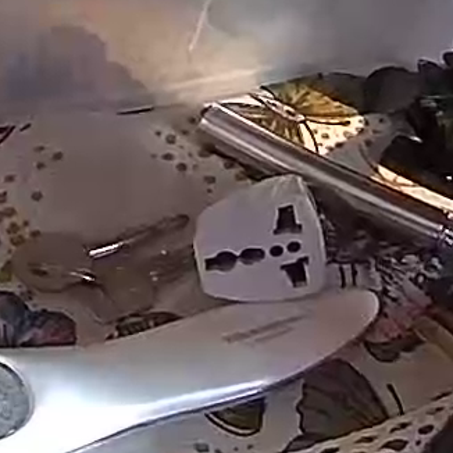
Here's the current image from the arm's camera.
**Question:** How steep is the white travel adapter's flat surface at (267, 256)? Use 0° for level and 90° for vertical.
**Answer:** 48°

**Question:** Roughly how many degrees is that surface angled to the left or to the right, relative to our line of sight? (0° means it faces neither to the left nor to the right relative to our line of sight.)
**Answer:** 3° to the right

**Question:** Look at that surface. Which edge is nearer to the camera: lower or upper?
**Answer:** The upper edge

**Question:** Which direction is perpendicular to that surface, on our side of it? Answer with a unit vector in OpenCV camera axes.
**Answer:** x=0.00, y=0.27, z=-0.96

